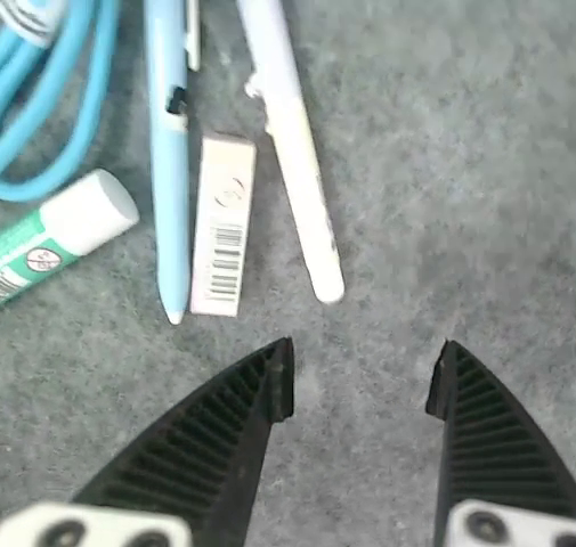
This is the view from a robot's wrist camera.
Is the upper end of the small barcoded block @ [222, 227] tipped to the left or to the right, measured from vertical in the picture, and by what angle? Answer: 7° right
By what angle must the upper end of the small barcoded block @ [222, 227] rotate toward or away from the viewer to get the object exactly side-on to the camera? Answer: Turn it 16° away from the viewer
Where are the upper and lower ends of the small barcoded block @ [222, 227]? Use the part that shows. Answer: [232, 137] and [212, 315]
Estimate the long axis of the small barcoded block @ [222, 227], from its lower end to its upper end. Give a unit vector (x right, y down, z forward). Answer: (0.15, -0.93, -0.34)
